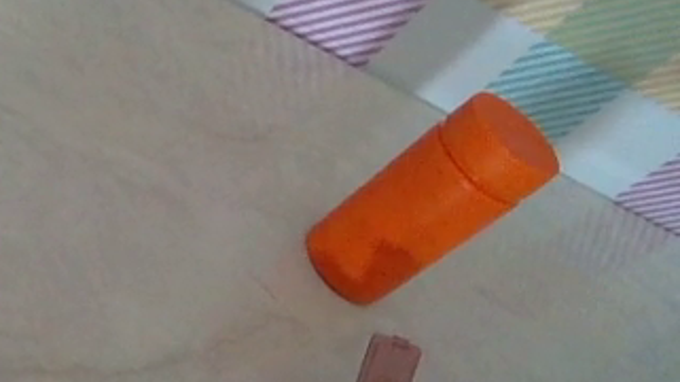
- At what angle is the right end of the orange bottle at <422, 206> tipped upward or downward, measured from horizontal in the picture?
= 36 degrees up
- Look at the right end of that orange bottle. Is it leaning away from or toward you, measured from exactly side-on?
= toward
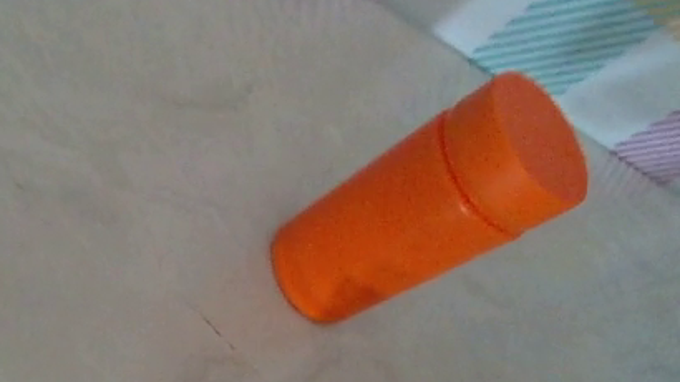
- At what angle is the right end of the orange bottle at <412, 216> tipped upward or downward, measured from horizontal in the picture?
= 29 degrees up
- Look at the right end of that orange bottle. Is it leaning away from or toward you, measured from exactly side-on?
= toward
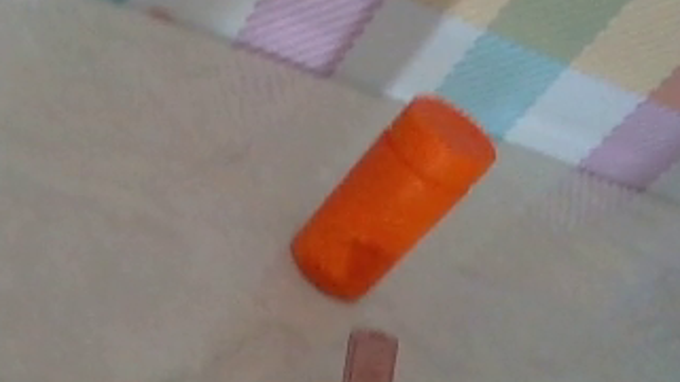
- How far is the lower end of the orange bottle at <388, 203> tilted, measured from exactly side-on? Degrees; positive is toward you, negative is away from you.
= -27
